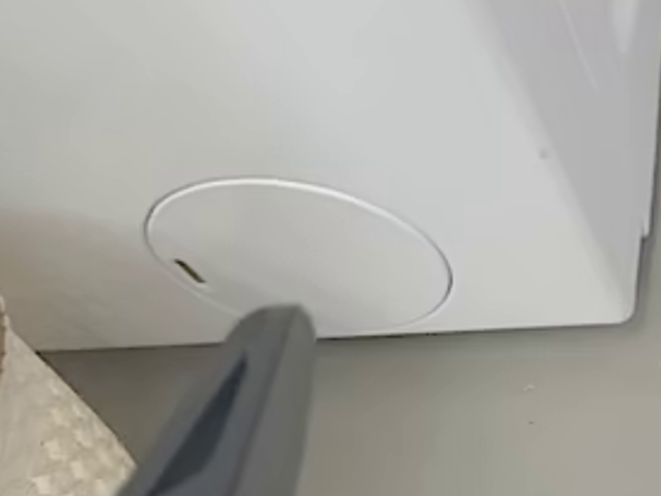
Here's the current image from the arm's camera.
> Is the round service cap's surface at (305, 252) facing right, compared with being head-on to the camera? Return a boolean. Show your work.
Normal (right, down, forward): x=-0.18, y=0.86, z=-0.47
Result: false
